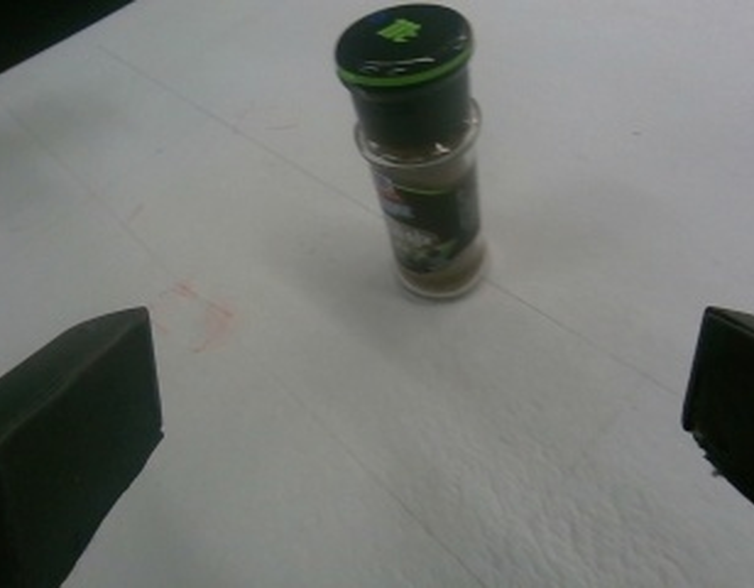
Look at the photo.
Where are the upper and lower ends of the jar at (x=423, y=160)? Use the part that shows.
(x=399, y=5) and (x=444, y=299)
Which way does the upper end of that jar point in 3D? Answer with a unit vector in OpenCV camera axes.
(-0.19, -0.62, -0.76)
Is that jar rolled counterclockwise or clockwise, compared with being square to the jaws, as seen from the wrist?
CCW.
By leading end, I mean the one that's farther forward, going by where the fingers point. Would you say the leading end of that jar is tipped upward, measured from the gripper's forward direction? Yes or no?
No.
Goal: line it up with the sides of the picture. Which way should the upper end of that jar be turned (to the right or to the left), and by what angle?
Turn it right by 9 degrees.
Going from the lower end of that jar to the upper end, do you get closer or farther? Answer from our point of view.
Closer.
